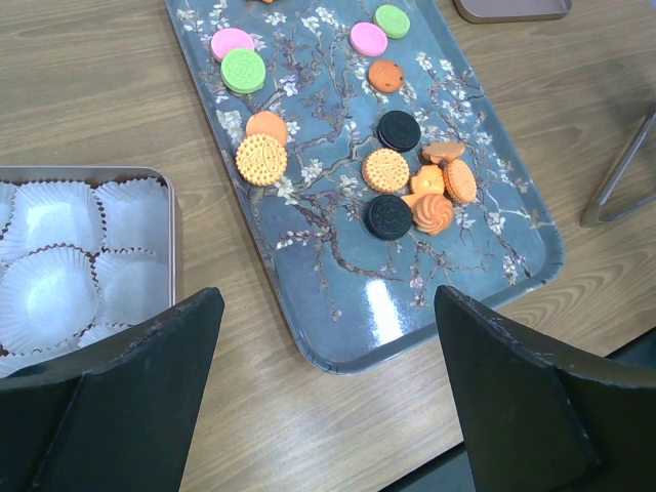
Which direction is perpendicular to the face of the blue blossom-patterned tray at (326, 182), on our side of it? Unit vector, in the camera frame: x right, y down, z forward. x=0.22, y=-0.27, z=-0.94
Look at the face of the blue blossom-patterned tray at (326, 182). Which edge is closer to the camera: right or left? The left edge
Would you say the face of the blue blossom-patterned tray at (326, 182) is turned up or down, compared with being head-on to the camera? Up
